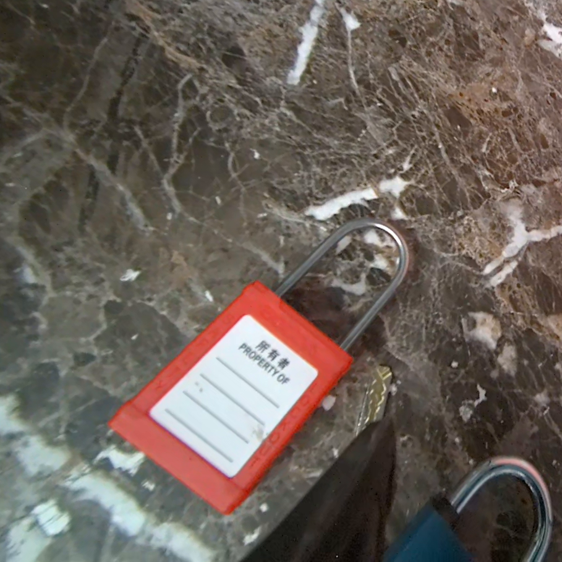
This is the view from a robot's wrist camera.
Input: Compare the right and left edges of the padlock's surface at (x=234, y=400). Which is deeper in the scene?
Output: Left
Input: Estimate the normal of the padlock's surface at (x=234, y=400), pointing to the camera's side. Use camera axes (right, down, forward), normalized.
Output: [-0.12, -0.22, -0.97]
